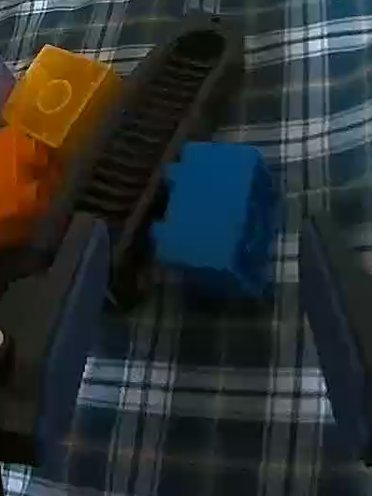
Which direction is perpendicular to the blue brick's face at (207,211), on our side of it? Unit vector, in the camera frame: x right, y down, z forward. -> x=-0.26, y=-0.31, z=-0.91
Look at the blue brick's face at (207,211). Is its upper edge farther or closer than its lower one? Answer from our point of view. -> farther
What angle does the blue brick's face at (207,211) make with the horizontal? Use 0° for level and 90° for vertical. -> 3°
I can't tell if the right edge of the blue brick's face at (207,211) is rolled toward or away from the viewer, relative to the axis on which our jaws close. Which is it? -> toward
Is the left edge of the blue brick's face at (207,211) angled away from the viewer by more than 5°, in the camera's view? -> yes
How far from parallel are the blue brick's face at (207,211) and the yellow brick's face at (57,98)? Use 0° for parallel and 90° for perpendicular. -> 6°
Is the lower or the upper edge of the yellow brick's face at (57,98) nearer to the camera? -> lower
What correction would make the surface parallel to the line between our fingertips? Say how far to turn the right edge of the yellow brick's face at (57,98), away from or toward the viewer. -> turn it away from the viewer by 9°
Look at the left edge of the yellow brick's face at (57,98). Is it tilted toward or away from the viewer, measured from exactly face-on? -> away
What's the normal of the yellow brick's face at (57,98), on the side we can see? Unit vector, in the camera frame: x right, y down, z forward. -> x=-0.18, y=-0.37, z=-0.91
